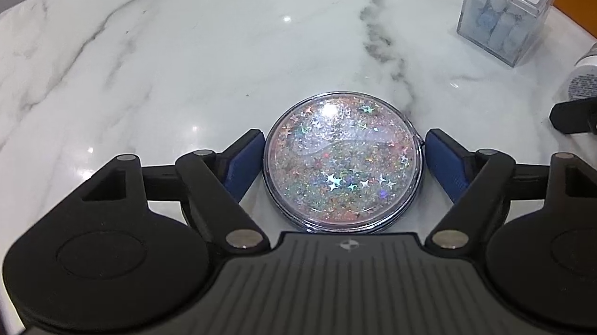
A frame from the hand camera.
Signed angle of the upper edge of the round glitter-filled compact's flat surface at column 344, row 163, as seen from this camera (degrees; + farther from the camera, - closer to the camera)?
18

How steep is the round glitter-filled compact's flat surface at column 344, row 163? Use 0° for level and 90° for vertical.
8 degrees

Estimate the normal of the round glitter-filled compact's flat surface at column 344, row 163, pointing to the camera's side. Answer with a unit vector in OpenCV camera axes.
[-0.11, -0.29, -0.95]

